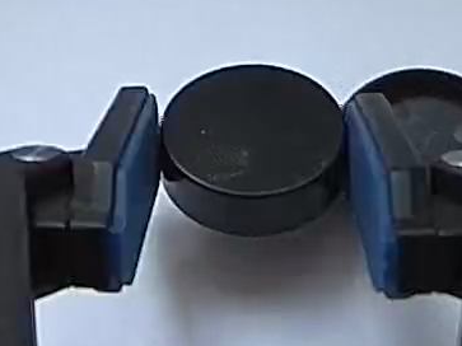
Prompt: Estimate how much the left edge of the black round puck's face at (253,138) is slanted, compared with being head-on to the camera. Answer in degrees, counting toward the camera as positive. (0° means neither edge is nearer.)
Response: -3

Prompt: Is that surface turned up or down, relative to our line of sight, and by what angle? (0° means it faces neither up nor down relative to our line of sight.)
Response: 37 deg up.

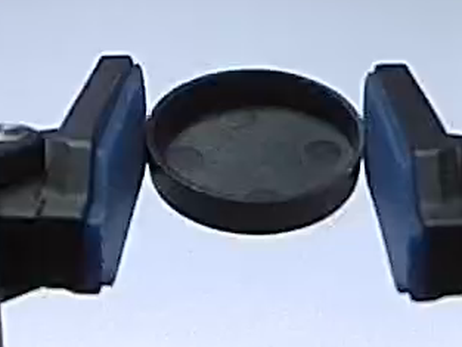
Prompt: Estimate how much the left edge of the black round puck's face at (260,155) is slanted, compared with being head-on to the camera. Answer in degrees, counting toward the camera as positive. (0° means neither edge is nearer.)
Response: -3

